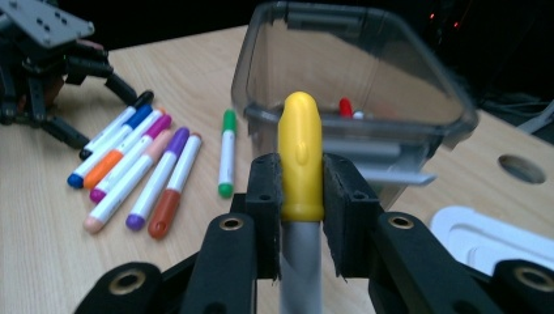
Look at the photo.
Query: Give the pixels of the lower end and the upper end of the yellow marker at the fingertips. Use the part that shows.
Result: (302, 221) and (300, 92)
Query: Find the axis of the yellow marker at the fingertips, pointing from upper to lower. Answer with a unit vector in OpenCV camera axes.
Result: (-0.01, 0.95, -0.32)
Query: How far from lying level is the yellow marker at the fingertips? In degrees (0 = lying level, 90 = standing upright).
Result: 28°
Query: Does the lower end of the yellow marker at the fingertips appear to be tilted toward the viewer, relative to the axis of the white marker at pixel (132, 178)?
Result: No
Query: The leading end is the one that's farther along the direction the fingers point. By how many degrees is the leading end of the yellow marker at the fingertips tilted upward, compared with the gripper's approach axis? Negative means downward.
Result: 54
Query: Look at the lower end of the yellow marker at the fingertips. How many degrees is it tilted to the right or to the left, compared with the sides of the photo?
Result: 1° to the right
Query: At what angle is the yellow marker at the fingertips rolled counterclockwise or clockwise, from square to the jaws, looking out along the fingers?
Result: 0°
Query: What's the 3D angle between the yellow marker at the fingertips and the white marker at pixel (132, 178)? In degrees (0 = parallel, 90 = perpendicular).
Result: 31°
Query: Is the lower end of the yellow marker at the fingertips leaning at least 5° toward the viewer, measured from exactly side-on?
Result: Yes
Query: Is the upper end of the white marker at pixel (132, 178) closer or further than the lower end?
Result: Further
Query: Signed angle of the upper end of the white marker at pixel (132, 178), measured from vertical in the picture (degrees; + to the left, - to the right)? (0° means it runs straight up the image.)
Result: -40
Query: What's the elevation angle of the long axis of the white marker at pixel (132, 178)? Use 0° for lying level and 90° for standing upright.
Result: 1°
